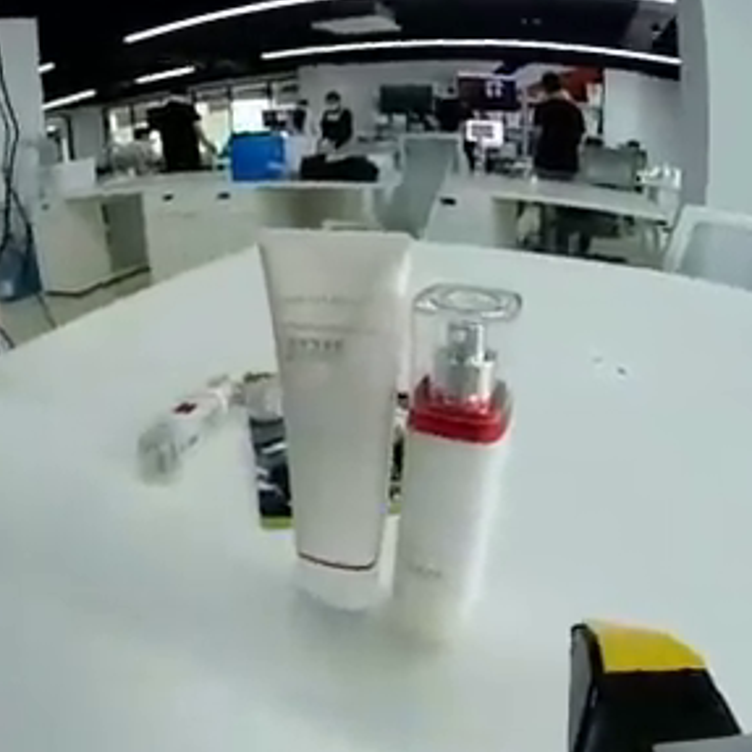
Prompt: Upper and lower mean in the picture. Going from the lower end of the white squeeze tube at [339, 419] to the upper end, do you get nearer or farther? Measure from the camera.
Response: Nearer.

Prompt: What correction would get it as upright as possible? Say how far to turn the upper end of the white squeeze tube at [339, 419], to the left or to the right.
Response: Turn it 1° left.

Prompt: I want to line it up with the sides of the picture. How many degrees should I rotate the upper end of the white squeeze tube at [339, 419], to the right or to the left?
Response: Turn it 1° left.

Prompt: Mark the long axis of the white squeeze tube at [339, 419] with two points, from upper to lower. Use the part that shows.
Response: [338, 230] and [335, 609]

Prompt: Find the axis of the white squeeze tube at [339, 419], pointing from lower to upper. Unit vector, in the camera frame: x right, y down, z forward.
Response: [0.03, -0.93, -0.36]

